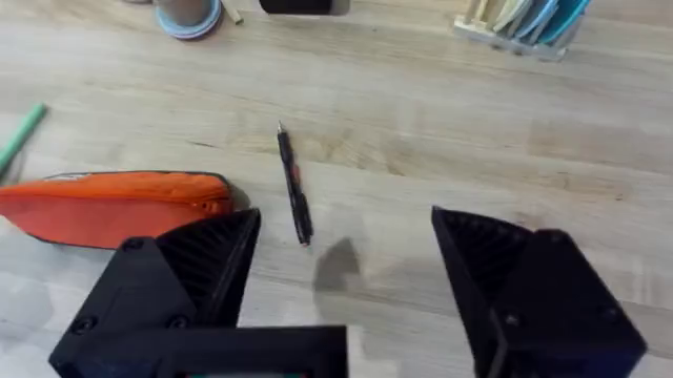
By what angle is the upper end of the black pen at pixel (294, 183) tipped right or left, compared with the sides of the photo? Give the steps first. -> Ends: upper (279, 121); lower (308, 245)
Result: 13° left.
